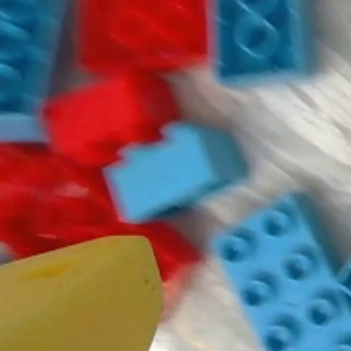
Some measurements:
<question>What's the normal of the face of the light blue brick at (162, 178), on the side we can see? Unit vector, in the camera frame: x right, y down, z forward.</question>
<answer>(-0.44, -0.01, -0.90)</answer>
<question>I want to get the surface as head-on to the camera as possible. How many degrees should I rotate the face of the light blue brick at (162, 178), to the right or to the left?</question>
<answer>turn it right by 27 deg</answer>
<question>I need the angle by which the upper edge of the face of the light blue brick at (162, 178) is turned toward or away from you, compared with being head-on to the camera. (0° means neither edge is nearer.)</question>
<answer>away by 1 deg</answer>
